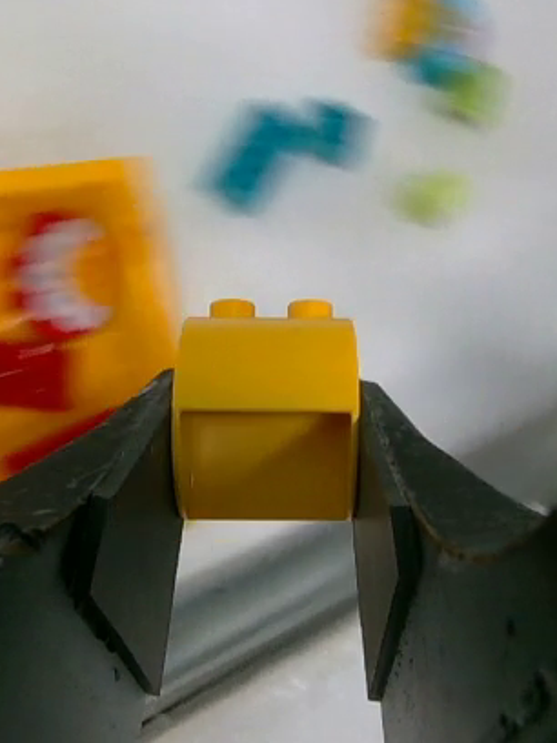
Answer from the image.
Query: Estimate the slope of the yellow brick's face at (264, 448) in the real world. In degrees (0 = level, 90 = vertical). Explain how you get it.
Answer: Normal (right, down, forward): x=0.02, y=0.30, z=-0.95
Up: x=0.50, y=-0.05, z=-0.86
Result: 35 degrees
